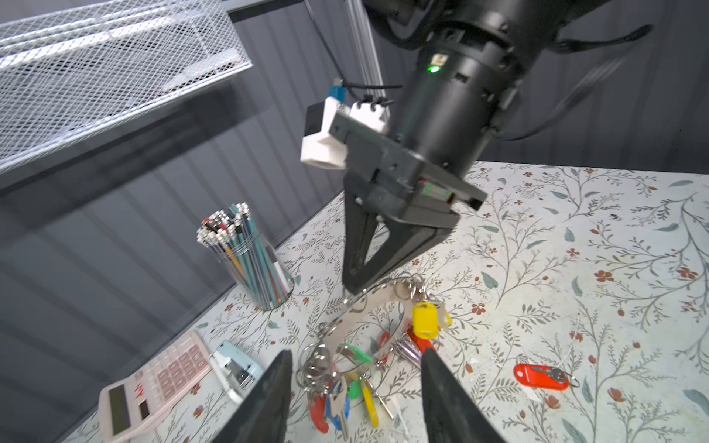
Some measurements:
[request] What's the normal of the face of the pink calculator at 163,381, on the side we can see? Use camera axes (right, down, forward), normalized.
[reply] [-0.21, -0.84, -0.50]
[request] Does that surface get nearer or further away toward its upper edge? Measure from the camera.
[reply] further away
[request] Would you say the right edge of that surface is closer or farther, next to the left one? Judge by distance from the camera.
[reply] closer
